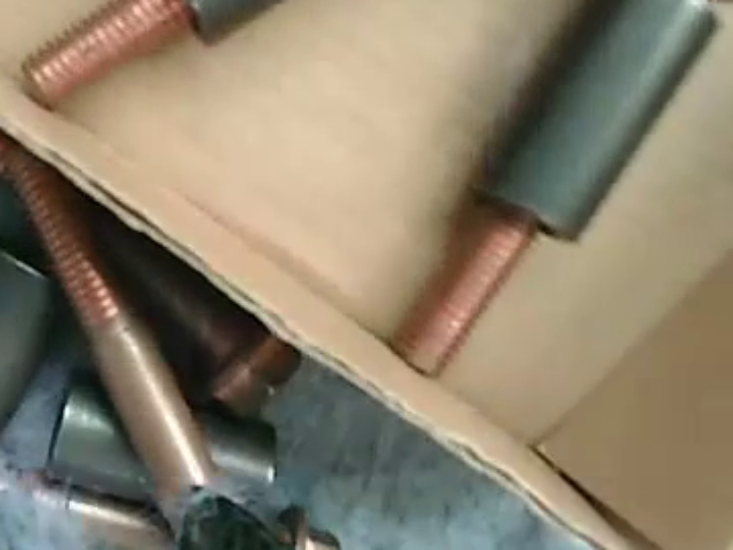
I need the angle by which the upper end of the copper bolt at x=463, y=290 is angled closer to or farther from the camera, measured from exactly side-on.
0 deg
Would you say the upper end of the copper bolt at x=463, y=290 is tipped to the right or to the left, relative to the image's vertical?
to the right
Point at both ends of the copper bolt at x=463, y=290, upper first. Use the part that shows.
x=519, y=210 and x=411, y=365
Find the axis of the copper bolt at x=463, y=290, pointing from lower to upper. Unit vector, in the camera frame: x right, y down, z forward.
(0.53, -0.85, -0.04)
